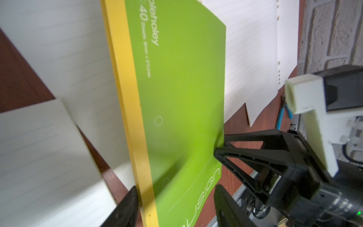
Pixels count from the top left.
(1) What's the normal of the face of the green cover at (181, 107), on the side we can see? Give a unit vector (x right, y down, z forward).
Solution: (0.75, 0.15, -0.65)
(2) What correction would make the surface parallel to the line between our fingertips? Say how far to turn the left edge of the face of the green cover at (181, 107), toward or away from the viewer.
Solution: turn it away from the viewer by 47 deg
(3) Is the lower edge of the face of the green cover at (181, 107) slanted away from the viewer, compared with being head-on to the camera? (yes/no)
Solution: yes
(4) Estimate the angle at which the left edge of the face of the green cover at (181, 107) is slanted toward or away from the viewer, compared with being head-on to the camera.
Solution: toward the viewer by 49 deg
